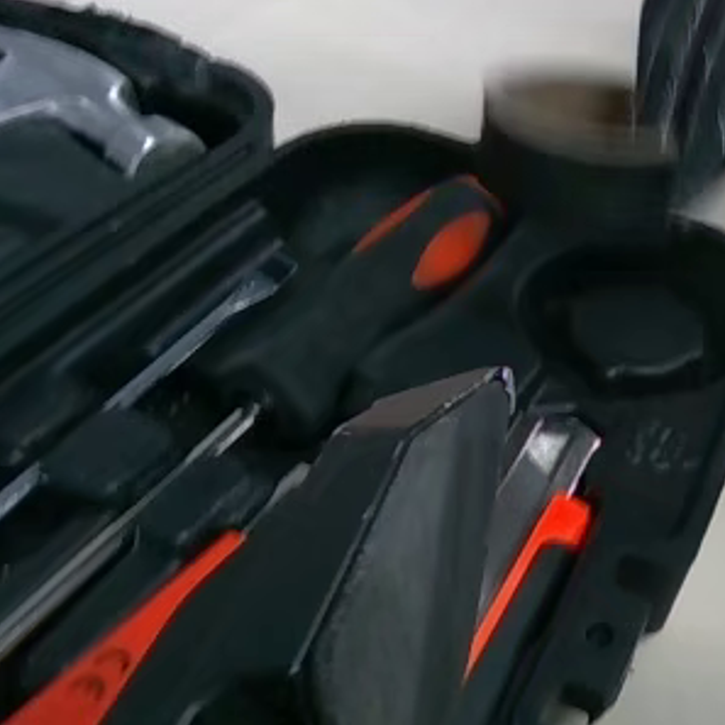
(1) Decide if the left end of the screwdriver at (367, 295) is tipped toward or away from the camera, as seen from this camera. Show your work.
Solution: Ends: left (244, 410); right (482, 188)
Axis, right to left (right, down, forward): [-0.59, 0.63, -0.50]
Result: Toward the camera
